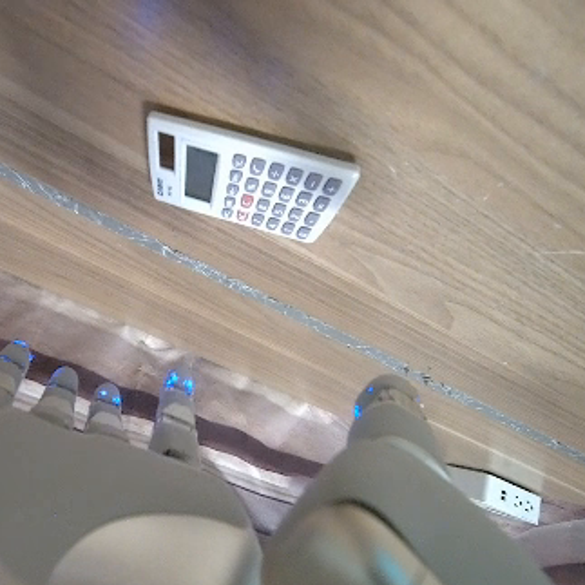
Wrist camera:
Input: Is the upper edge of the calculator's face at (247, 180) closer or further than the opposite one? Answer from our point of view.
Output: closer
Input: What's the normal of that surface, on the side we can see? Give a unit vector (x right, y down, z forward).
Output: (-0.19, 0.87, -0.45)
